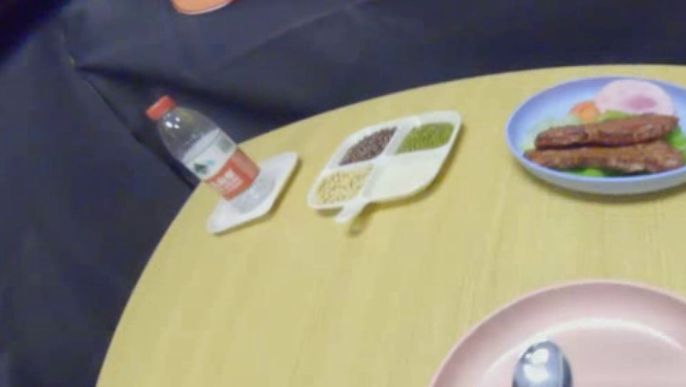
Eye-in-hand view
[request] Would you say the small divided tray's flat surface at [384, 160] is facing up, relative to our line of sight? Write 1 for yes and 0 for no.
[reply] 1
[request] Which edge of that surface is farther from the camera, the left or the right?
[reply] left
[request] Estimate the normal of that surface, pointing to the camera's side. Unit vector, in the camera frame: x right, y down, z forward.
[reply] x=-0.47, y=-0.69, z=-0.54
